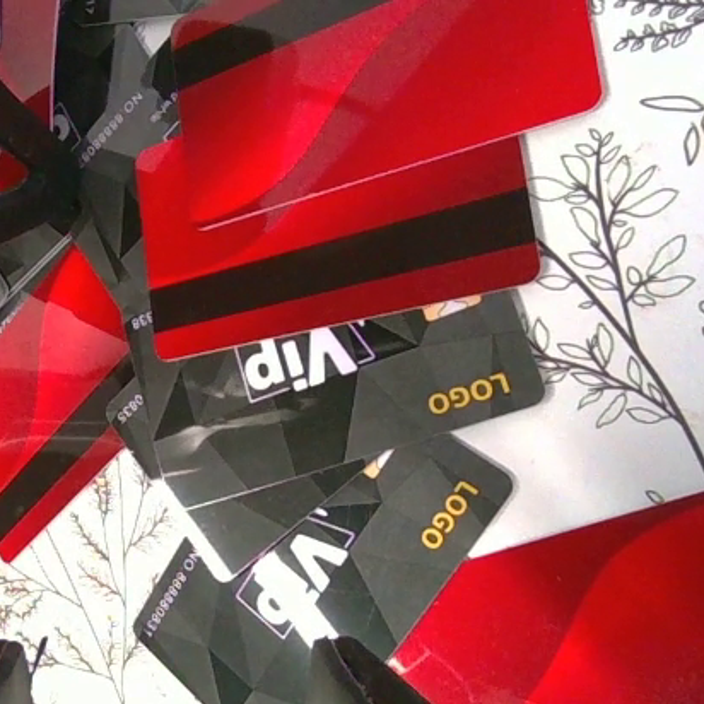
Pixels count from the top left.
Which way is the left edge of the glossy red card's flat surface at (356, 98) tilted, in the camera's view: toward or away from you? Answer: away
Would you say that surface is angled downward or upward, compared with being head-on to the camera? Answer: up
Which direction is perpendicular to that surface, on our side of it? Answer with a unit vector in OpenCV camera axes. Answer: (-0.31, -0.09, -0.95)
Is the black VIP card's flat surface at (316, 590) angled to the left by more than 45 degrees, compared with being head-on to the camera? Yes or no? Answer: no
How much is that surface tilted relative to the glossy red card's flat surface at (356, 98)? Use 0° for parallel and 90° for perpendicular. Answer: 1 degree
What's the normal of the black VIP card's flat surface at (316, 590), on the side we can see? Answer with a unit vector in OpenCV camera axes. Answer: (-0.32, -0.08, -0.94)
